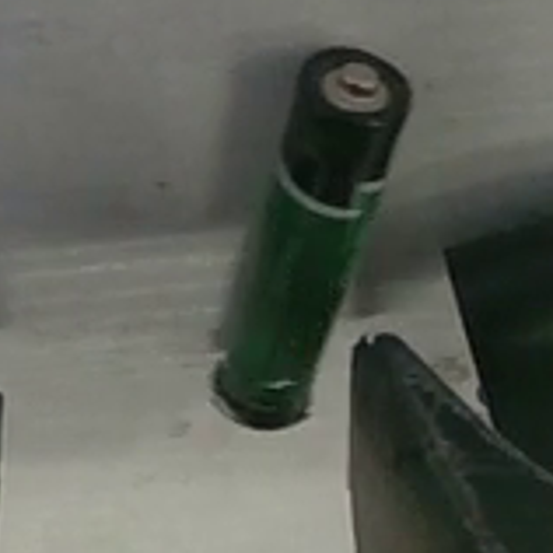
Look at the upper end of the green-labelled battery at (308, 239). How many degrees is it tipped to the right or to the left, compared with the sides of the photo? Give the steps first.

Ends: upper (366, 52); lower (249, 426)
Result: right by 17°

